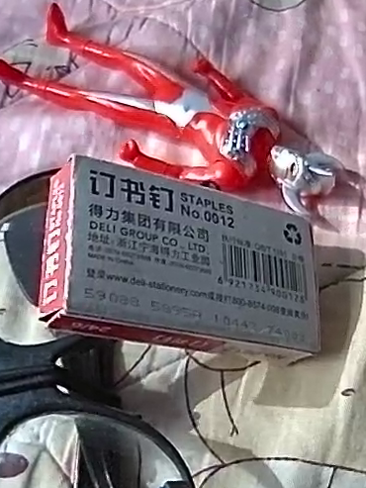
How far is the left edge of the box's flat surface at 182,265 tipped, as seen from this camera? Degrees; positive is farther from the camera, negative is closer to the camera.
-32

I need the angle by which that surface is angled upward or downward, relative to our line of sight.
21 deg upward

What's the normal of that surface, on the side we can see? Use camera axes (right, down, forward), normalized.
(0.50, -0.34, -0.79)

